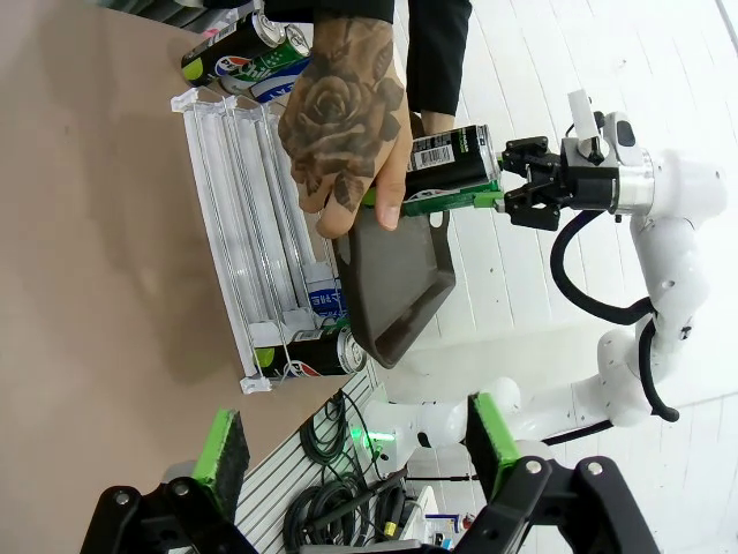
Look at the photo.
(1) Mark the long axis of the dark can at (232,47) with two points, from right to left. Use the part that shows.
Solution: (281,20) and (185,77)
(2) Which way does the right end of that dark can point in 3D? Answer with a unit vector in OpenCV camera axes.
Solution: (0.90, -0.18, -0.40)
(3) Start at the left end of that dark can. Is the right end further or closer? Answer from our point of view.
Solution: Closer
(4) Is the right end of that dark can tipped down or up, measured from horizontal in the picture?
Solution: Up
